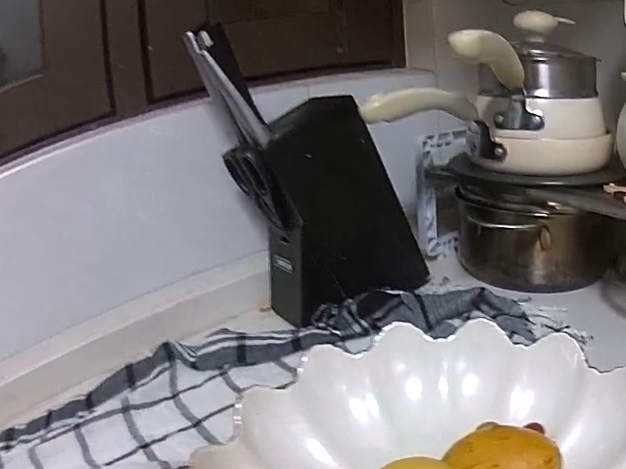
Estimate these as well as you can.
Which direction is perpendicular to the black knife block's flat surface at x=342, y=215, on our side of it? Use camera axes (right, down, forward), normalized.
[0.43, 0.18, -0.88]
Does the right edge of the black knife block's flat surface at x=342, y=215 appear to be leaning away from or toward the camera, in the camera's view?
Away.
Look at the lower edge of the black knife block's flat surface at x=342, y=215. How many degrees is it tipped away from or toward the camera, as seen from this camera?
Away by 10°.
